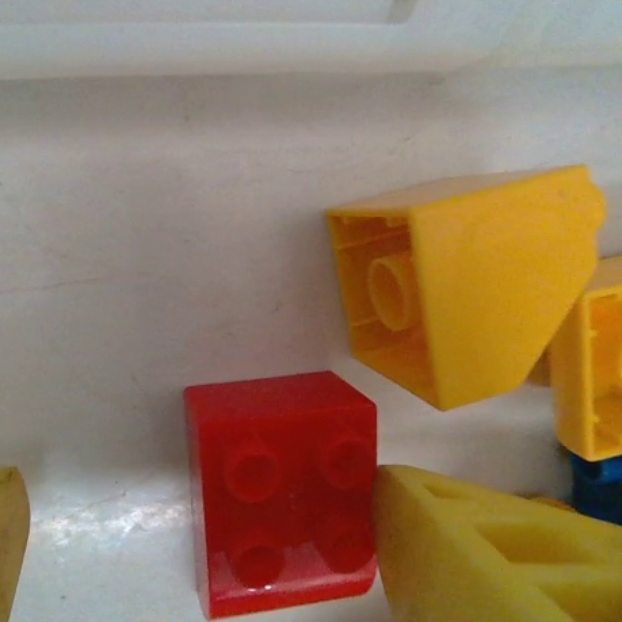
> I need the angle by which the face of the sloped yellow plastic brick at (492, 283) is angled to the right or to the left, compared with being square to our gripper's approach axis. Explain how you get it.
Normal (right, down, forward): x=0.34, y=0.20, z=-0.92
Fingers: x=-0.19, y=-0.46, z=0.87
Result: right by 8°
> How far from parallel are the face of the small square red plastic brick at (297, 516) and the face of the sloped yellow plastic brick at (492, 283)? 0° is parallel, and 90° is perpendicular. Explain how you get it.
Normal (right, down, forward): x=0.32, y=0.12, z=-0.94
Other normal: x=0.34, y=0.20, z=-0.92
Result: 5°
